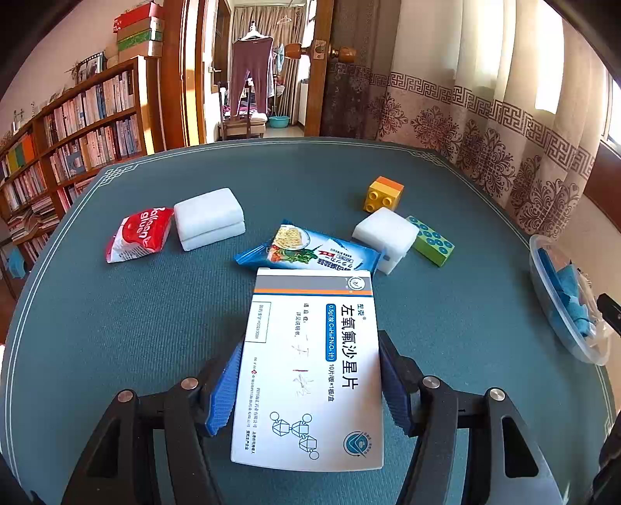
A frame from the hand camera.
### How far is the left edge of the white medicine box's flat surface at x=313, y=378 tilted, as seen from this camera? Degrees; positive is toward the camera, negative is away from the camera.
0

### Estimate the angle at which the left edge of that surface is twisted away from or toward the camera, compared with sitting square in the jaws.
Away from the camera by 1°

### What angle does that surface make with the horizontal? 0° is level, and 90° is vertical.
7°

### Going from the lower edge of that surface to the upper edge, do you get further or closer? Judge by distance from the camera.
Further

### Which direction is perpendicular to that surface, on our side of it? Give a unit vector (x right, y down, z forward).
(-0.01, -0.67, -0.74)

